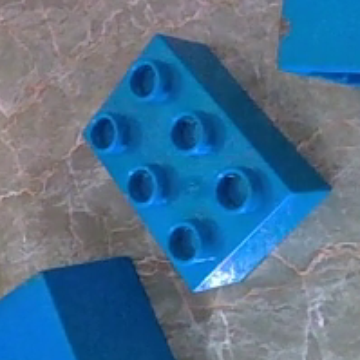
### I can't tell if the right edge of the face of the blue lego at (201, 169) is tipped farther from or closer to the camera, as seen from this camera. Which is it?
closer to the camera

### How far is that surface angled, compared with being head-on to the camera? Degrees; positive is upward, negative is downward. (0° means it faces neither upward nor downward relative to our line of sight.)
1

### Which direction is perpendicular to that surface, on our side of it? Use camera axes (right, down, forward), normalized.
x=-0.57, y=-0.01, z=-0.82

